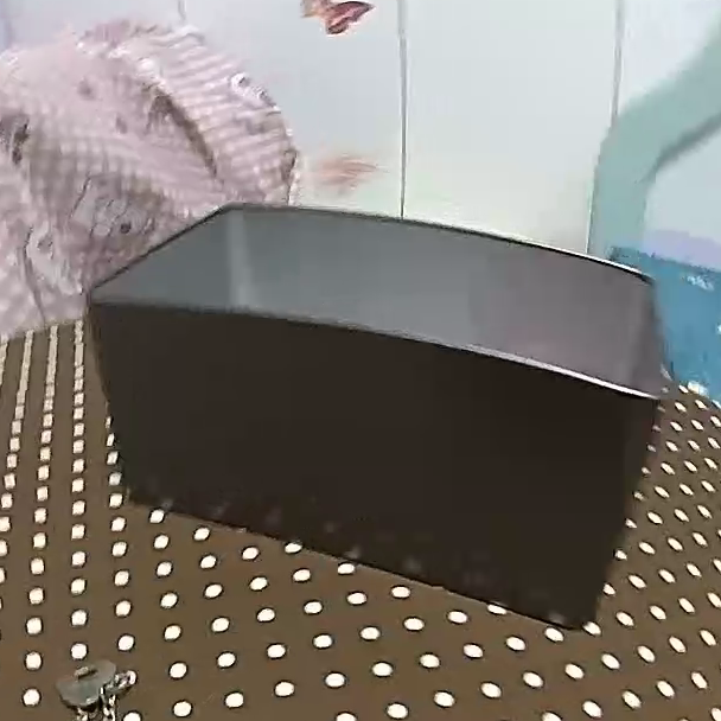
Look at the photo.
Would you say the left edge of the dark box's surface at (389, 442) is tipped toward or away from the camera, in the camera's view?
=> Away.
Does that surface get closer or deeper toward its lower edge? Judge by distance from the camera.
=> Deeper.
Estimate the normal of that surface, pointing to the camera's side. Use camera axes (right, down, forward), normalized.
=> (-0.31, 0.43, -0.85)
